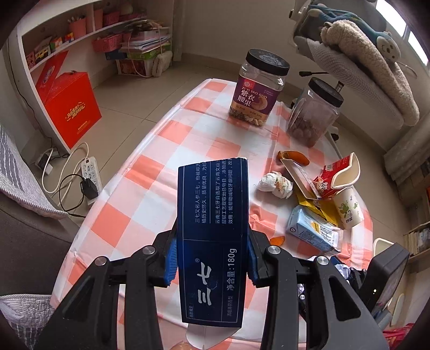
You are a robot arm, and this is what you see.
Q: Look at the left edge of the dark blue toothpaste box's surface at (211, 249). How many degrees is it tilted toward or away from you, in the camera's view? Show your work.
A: Normal (right, down, forward): x=-0.16, y=-0.21, z=-0.96
Result: Away from me by 11°.
